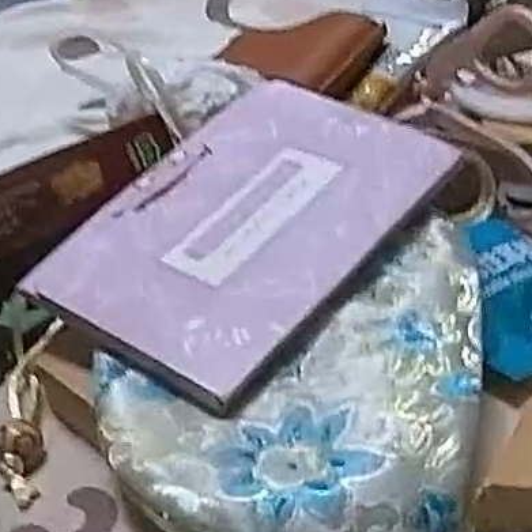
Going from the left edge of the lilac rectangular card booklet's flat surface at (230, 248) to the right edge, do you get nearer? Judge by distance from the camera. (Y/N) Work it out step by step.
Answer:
Normal (right, down, forward): (-0.13, -0.70, -0.71)
Result: Y
